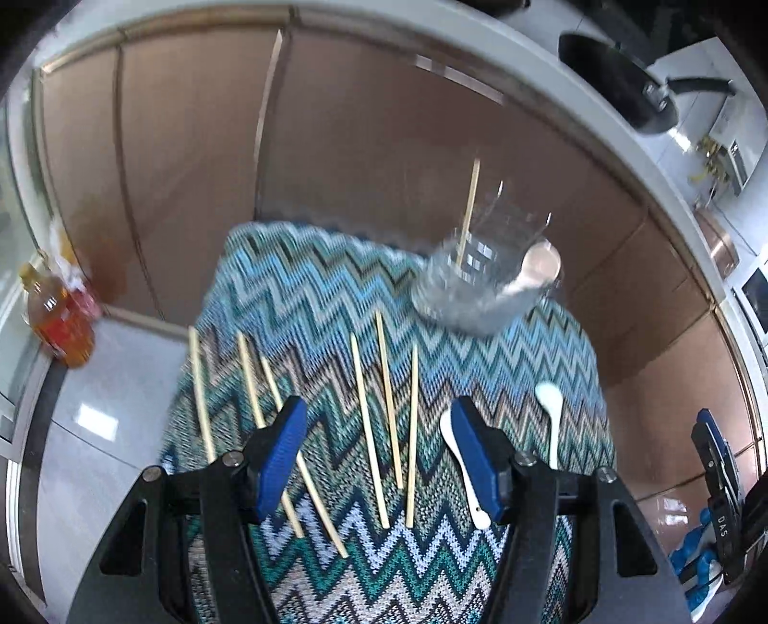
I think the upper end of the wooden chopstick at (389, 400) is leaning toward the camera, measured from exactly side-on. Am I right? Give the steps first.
Ends: upper (378, 310); lower (400, 489)
Axis, lower to upper (right, down, forward): x=-0.11, y=-0.81, z=0.57
Result: no

